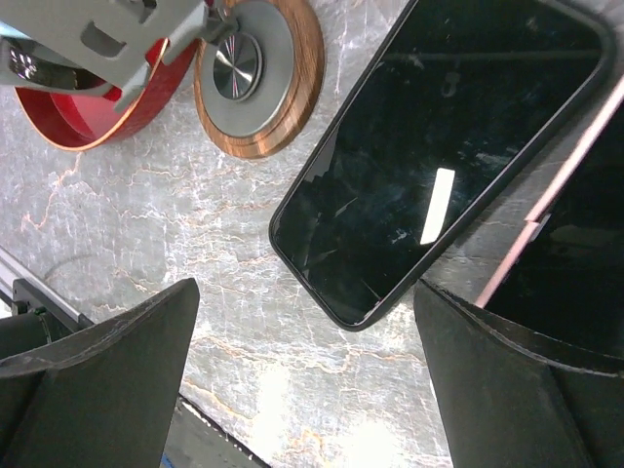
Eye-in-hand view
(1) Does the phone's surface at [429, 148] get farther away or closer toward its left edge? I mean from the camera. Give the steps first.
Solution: Normal (right, down, forward): (-0.59, 0.06, -0.81)
Result: farther away
